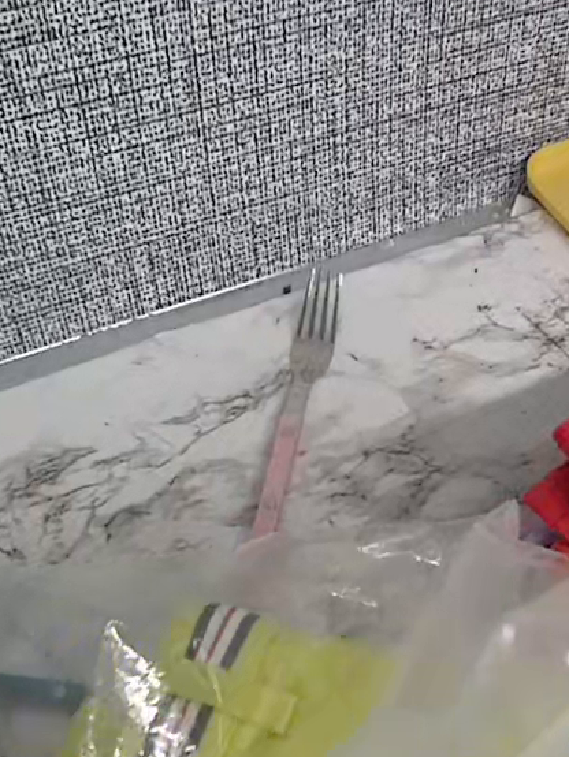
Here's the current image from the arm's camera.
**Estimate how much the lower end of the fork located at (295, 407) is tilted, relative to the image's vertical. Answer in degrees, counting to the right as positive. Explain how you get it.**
Ends: lower (260, 540); upper (330, 272)
Result: -15

